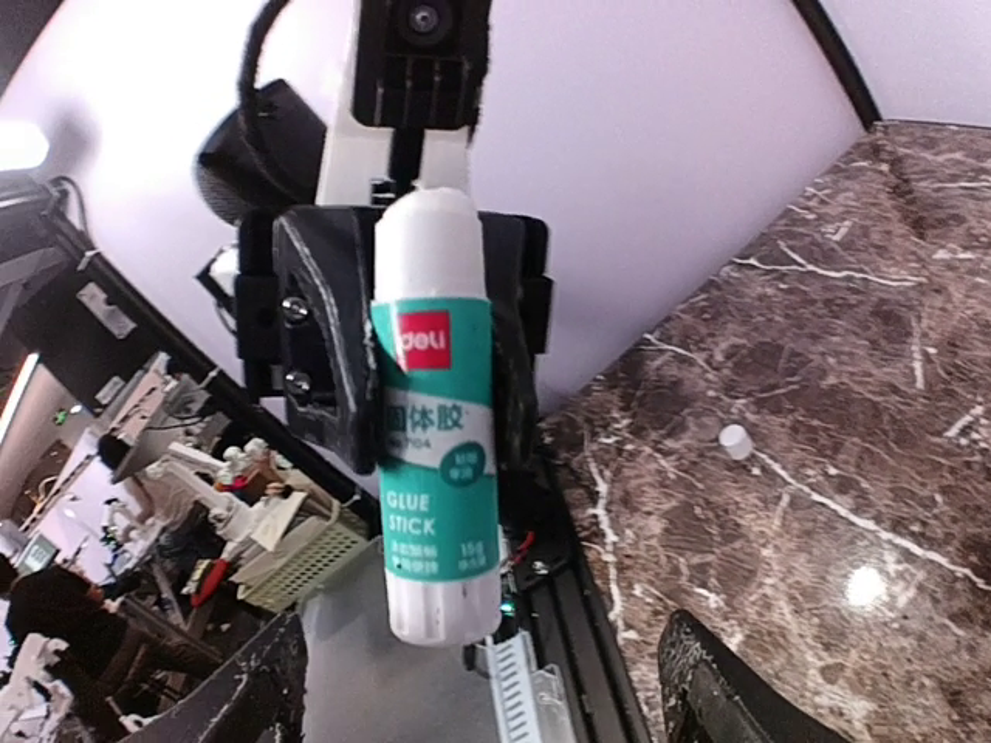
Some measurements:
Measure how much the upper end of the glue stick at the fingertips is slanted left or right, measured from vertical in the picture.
Left by 2 deg
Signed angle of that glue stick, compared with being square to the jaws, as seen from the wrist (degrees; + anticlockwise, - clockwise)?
1
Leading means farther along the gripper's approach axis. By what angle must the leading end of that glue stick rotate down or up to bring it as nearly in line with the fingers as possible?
Turn it down by 66 deg
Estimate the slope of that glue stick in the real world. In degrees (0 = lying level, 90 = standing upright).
44 deg
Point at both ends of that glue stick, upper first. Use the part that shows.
(433,189) and (448,645)
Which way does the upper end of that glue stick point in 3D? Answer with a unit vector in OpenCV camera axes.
[-0.03, -1.00, -0.03]
